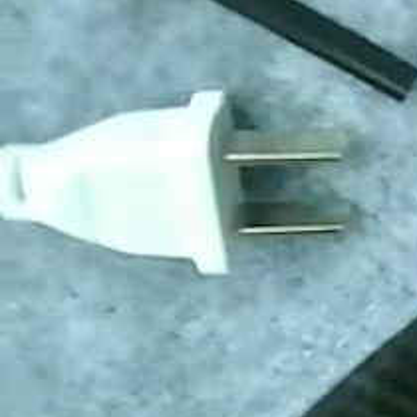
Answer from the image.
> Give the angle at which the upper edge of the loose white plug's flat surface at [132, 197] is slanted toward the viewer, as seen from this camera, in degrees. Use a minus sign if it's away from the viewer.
36
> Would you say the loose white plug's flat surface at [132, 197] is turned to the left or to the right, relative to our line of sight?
to the left
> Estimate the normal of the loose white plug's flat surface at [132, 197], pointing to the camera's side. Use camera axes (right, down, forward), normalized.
[-0.31, 0.56, -0.76]
